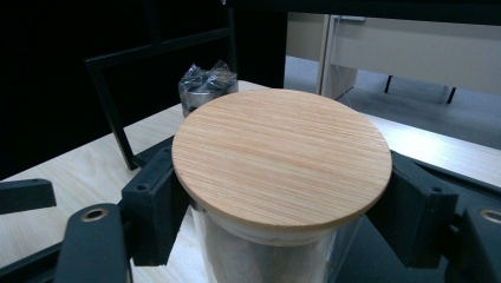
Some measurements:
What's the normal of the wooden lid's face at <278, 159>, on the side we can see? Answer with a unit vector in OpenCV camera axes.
(0.03, -0.77, -0.63)

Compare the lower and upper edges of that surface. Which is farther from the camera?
the upper edge

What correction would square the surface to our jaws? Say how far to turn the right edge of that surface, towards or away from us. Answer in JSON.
{"turn": "towards", "degrees": 1}

